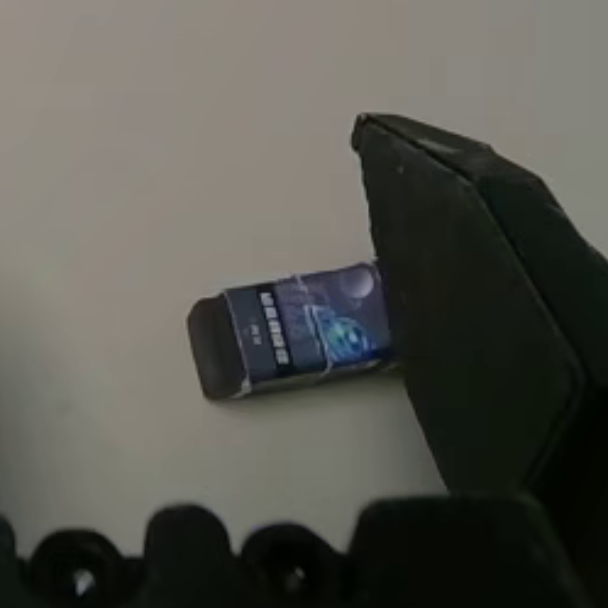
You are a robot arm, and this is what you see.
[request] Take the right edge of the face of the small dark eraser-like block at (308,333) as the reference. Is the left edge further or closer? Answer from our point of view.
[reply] Closer
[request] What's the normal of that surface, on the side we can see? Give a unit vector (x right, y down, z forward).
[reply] x=0.33, y=-0.17, z=-0.93
